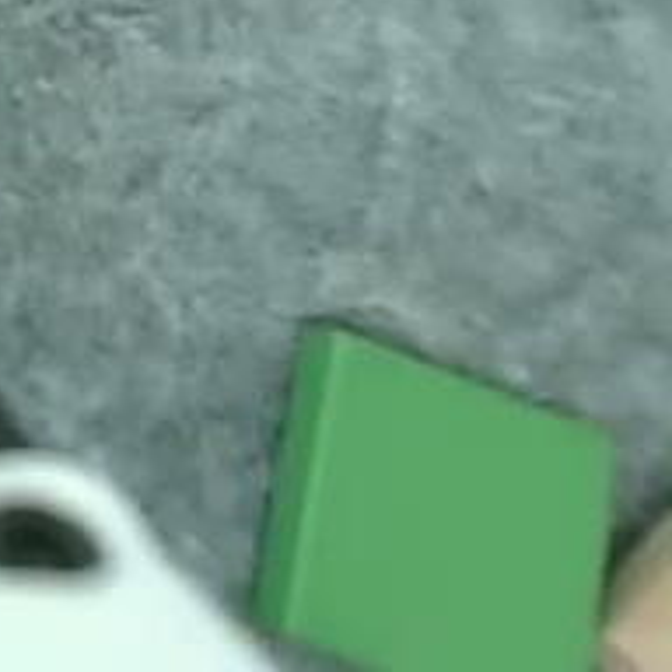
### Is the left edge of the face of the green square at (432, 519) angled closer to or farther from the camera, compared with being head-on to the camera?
closer

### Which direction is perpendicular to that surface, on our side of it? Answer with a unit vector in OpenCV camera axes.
(0.49, -0.13, -0.86)

